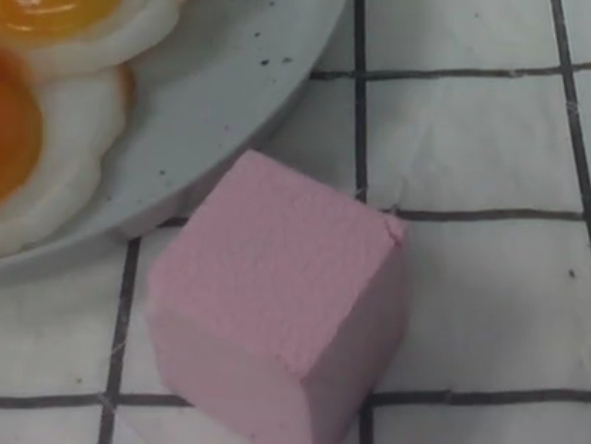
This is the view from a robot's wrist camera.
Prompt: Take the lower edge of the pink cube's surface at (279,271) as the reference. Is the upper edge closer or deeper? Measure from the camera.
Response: Deeper

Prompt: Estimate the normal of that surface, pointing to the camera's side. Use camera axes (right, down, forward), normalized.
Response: [-0.09, -0.56, -0.82]

